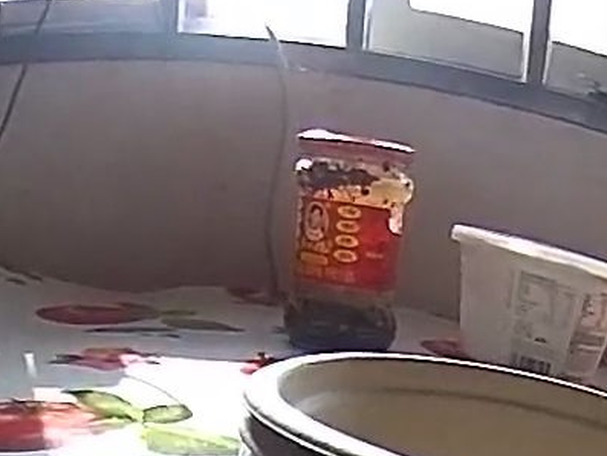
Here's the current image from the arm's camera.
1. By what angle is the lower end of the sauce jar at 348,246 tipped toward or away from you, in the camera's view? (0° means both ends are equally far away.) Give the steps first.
Ends: lower 335,357; upper 360,136
Axis, upper to lower (right, down, forward): [-0.12, 0.99, 0.08]
Result: 5° away from me.
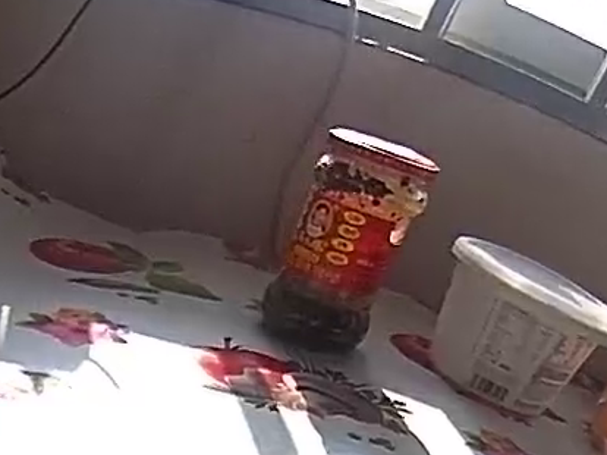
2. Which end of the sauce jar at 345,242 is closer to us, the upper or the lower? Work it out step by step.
Ends: upper 388,140; lower 303,347
Axis, lower to upper (right, down, forward): [0.32, -0.93, -0.20]
Result: The upper end.
